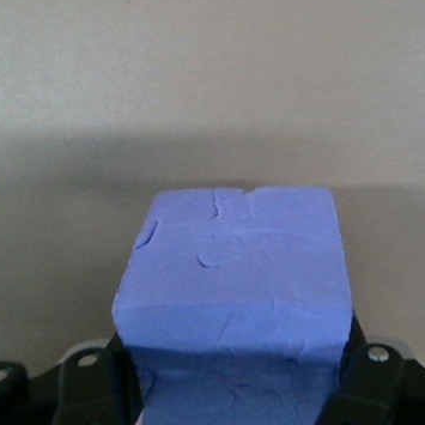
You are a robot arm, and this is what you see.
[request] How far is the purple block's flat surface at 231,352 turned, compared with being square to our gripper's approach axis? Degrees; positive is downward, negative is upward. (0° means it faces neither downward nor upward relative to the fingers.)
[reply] 11
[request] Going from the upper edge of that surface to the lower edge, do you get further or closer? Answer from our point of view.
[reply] further
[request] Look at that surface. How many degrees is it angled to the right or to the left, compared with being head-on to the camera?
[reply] 8° left
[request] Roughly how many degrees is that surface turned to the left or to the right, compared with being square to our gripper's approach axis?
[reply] 2° left
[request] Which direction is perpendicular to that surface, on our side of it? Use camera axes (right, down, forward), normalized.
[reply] [-0.15, 0.45, -0.88]
